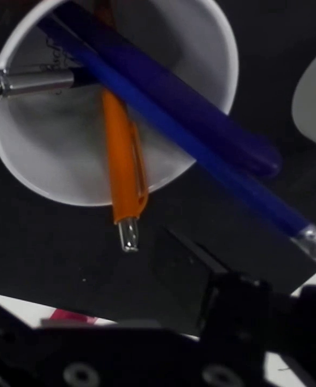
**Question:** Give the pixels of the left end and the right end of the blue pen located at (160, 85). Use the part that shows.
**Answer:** (58, 3) and (273, 176)

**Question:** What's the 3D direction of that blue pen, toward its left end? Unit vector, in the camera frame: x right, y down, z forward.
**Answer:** x=-0.66, y=-0.73, z=0.19

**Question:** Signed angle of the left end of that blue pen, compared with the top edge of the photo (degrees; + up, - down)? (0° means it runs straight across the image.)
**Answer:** 39

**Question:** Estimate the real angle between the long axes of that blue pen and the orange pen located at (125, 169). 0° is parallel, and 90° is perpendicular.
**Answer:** 35 deg

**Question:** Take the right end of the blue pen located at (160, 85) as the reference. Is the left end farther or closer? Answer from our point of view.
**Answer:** Farther

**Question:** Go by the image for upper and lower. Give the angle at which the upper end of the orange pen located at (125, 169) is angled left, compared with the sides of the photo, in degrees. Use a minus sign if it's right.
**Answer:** 6

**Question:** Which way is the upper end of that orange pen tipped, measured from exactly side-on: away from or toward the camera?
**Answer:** Away

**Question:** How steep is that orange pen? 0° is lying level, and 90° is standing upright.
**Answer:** 51 deg

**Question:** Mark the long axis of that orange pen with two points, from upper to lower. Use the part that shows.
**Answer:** (116, 86) and (133, 251)

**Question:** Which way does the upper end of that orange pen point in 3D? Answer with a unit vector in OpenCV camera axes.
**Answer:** x=-0.11, y=-0.96, z=0.26

